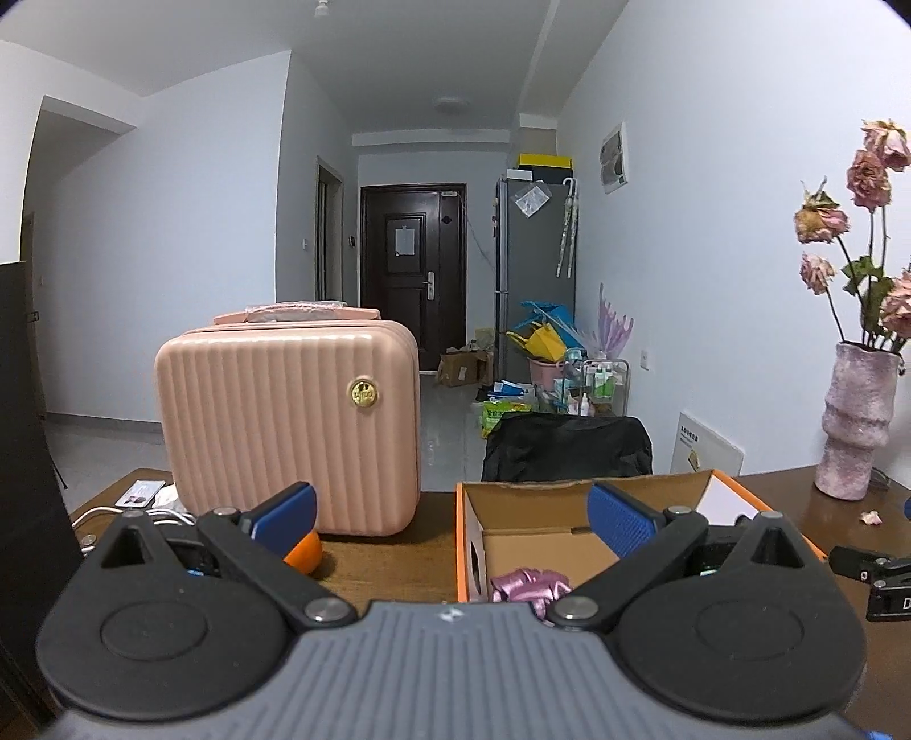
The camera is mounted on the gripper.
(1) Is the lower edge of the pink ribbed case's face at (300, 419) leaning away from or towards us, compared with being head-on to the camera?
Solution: away
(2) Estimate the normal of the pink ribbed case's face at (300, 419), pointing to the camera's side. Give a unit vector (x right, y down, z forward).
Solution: x=0.04, y=0.20, z=-0.98
